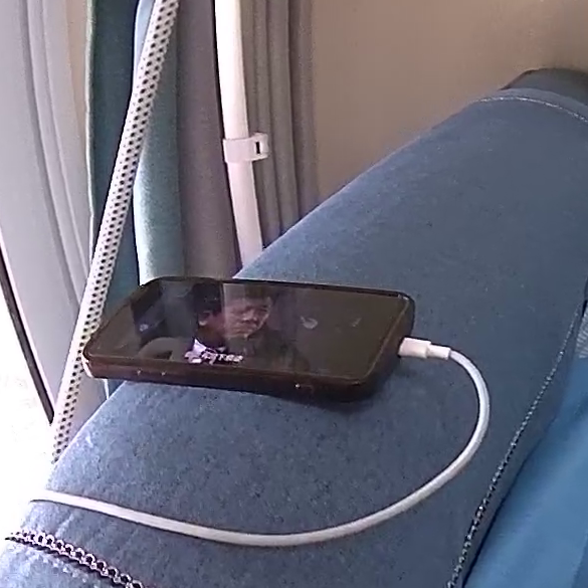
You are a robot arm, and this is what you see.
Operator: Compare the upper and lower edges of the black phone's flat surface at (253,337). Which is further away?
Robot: the upper edge
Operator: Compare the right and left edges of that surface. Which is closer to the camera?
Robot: the right edge
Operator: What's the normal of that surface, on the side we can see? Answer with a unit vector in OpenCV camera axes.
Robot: [-0.12, -0.85, -0.52]
